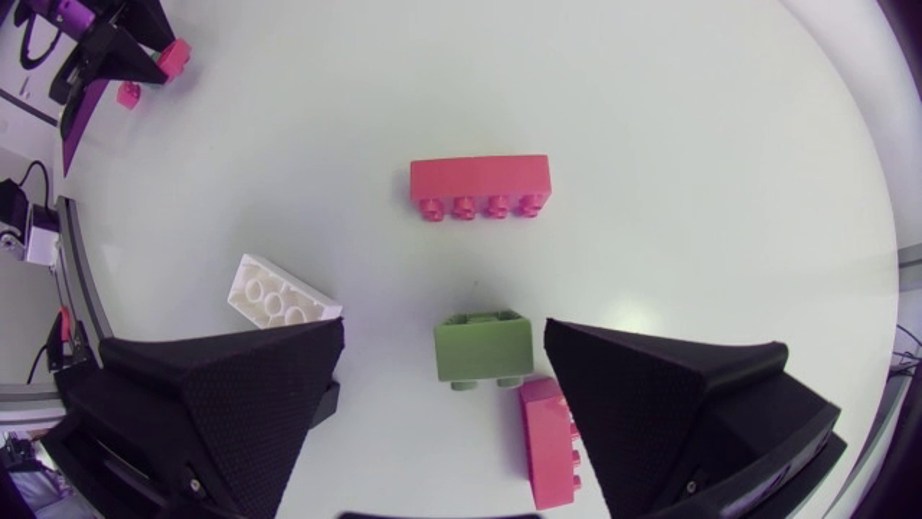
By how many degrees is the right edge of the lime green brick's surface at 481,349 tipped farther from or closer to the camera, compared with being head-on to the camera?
0 degrees
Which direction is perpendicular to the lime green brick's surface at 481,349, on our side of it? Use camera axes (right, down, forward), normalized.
x=-0.06, y=-0.13, z=-0.99
